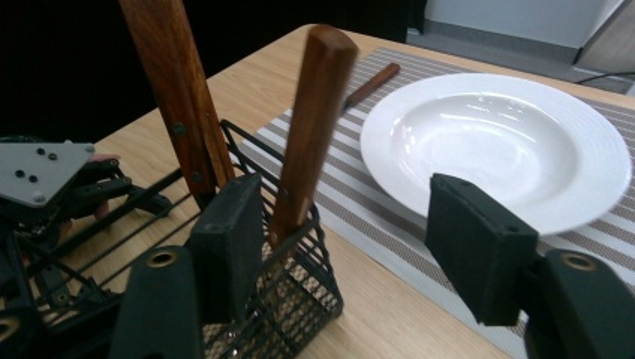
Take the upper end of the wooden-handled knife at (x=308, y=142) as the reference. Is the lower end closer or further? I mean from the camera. further
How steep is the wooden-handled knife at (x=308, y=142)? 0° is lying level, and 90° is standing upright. 68 degrees
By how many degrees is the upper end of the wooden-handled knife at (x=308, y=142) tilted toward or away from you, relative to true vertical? toward me by 1 degree
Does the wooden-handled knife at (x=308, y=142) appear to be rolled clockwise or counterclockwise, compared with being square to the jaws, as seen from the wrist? clockwise
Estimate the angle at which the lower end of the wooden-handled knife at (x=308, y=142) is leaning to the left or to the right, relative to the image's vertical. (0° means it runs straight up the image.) to the left by 14 degrees
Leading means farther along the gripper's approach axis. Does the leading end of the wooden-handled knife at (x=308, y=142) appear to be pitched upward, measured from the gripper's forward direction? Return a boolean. false
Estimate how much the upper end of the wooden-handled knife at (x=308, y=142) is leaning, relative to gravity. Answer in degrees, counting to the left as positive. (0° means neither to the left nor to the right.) -22
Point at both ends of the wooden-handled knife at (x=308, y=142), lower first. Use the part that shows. (x=282, y=249) and (x=336, y=28)
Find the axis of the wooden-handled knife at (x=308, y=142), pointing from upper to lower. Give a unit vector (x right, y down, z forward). [-0.21, 0.73, 0.65]
